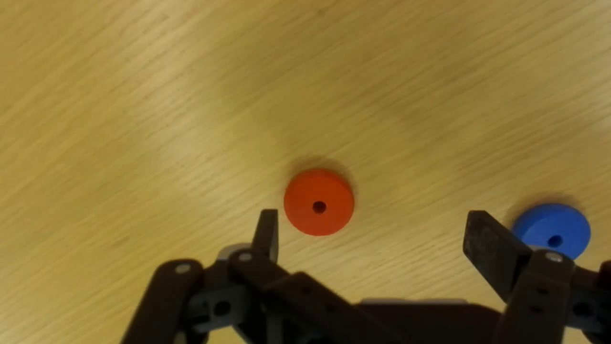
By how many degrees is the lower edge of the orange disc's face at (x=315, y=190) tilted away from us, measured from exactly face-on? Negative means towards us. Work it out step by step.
Normal (right, down, forward): (-0.02, 0.32, -0.95)
Result: 22
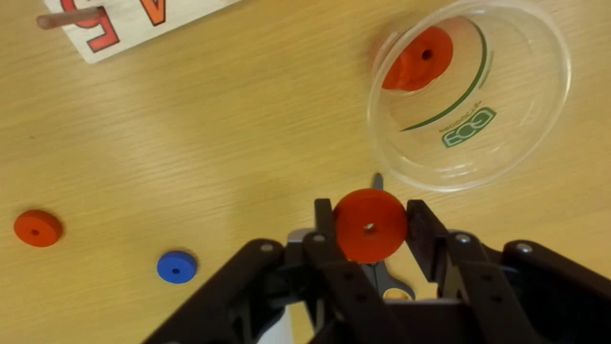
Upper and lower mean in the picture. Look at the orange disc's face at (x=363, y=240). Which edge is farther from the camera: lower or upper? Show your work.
Normal (right, down, forward): (0.08, 0.27, -0.96)
Result: The lower edge
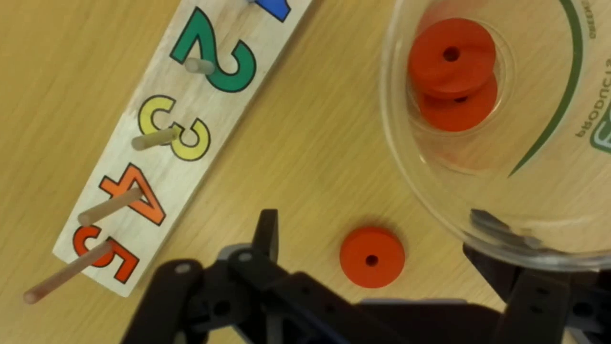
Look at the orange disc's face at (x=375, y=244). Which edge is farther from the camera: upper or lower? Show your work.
Normal (right, down, forward): (-0.12, 0.20, -0.97)
Result: The lower edge
